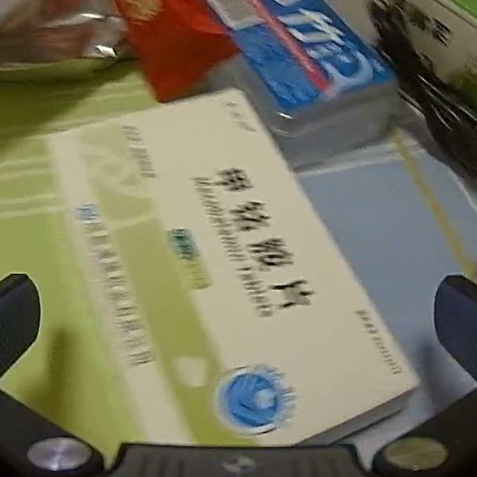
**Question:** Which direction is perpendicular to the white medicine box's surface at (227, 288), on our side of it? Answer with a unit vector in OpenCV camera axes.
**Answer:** [0.06, -0.54, -0.84]

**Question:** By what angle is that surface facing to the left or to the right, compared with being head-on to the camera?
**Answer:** Right by 3 degrees.

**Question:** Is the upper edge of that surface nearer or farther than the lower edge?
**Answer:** Farther.

